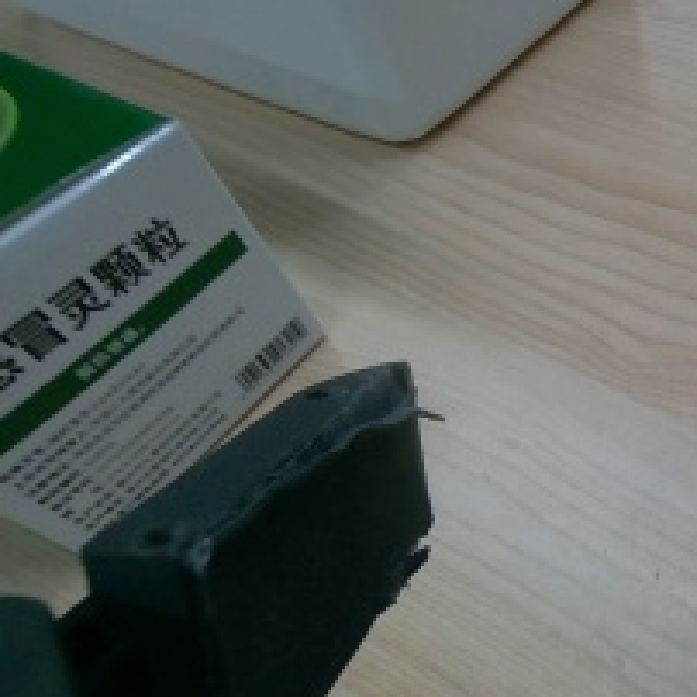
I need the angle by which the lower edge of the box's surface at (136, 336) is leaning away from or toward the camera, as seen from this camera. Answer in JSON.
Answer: {"direction": "away", "degrees": 25}
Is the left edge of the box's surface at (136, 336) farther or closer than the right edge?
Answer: closer
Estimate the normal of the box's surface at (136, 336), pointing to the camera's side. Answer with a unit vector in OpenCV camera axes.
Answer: [0.67, 0.36, -0.65]
